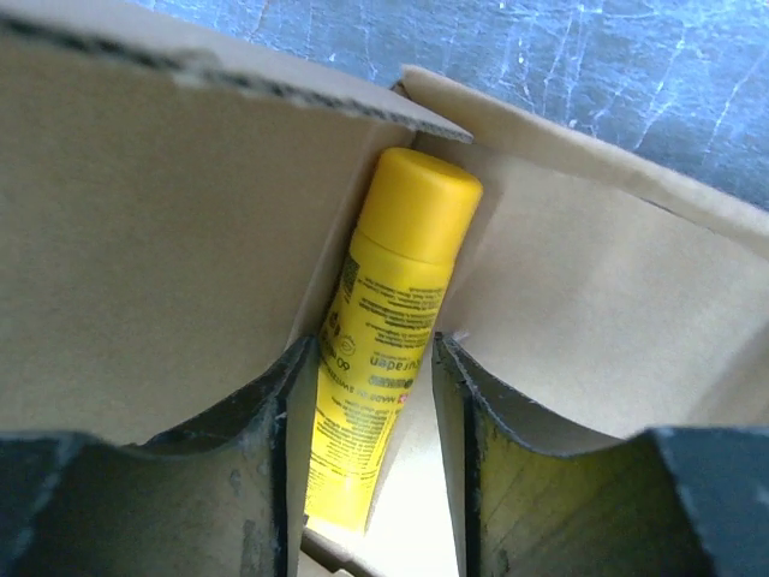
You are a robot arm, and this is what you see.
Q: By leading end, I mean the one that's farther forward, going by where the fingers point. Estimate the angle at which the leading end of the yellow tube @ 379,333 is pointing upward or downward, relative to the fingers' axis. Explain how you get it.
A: Ends: upper 430,156; lower 324,523
Axis, lower to upper (right, down, forward): (0.25, -0.90, -0.36)
Fingers: (-0.02, -0.77, 0.64)
Result: 62 deg upward
